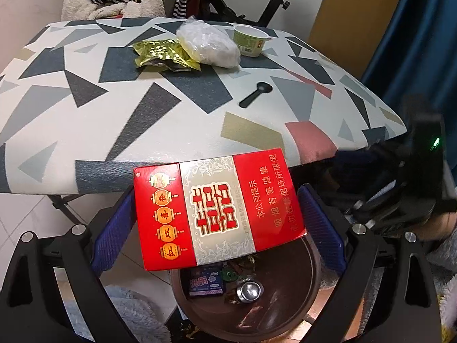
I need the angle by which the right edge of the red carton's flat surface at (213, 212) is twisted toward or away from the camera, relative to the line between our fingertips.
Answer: 7° away
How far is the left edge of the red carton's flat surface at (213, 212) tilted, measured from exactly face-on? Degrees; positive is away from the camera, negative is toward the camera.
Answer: -6
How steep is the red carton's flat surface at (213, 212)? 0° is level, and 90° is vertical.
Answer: 17°
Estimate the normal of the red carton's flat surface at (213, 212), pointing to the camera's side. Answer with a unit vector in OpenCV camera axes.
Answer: [0.17, -0.31, -0.94]
